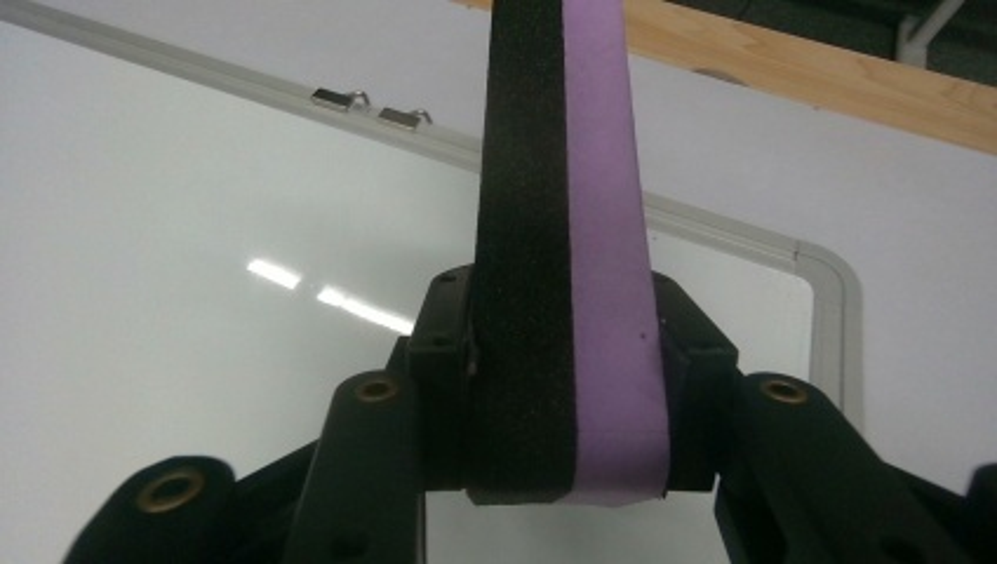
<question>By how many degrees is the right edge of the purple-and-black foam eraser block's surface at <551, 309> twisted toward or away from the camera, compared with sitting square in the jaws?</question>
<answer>Away by 2°.</answer>
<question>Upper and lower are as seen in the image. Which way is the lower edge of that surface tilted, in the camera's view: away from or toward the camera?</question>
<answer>Toward.</answer>
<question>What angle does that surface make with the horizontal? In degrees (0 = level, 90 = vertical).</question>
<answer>9°.</answer>
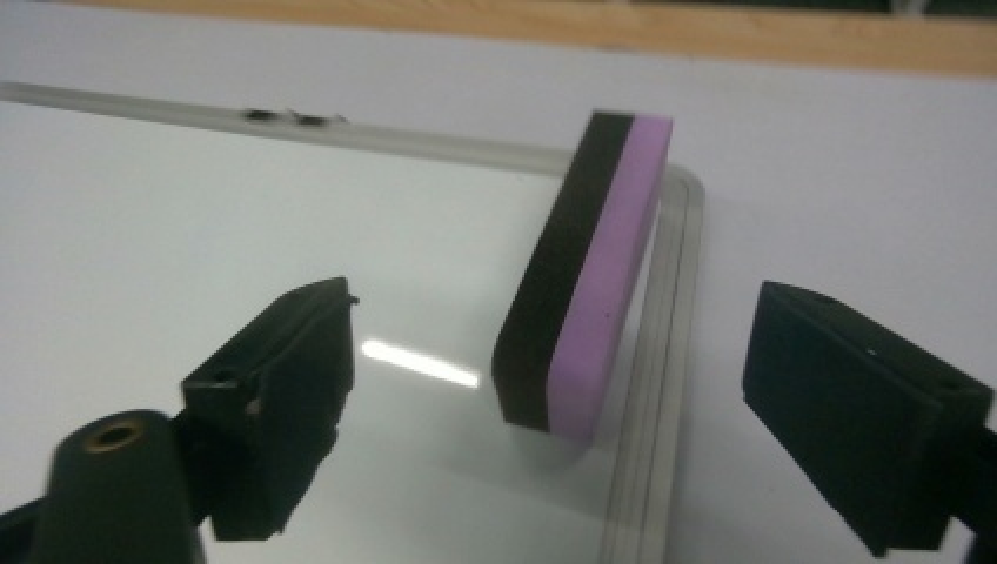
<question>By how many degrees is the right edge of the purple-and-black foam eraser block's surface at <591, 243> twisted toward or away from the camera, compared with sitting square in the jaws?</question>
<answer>Toward by 7°.</answer>
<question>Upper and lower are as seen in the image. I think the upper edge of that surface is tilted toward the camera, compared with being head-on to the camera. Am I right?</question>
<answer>No.</answer>
